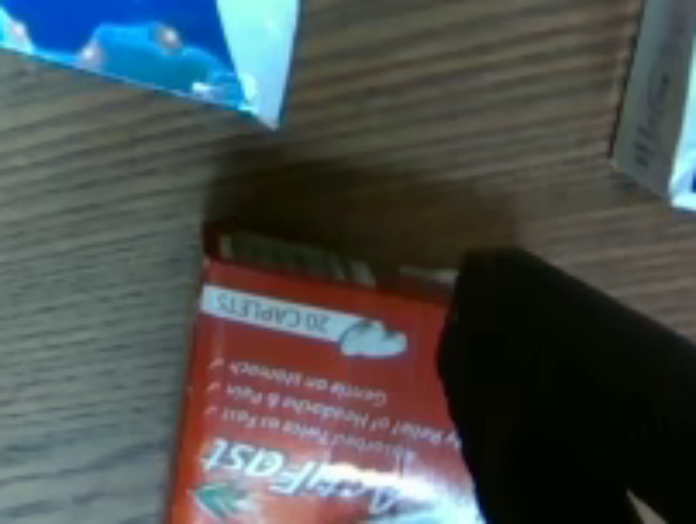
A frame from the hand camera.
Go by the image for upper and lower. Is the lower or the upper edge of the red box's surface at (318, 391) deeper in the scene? the lower edge
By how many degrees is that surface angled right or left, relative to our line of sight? right by 5 deg
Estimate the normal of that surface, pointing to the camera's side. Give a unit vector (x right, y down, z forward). (0.12, 0.28, -0.95)
